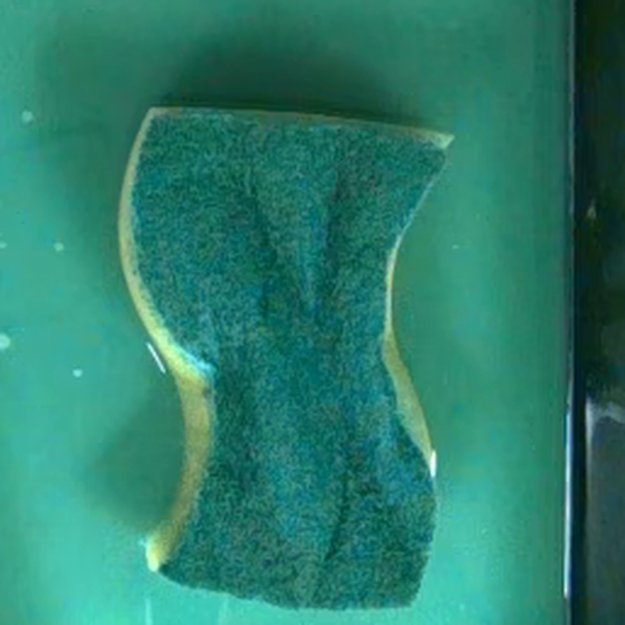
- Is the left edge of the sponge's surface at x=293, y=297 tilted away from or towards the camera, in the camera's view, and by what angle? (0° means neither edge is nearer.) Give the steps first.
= Normal (right, down, forward): (0.11, 0.25, -0.96)
Result: 5° towards
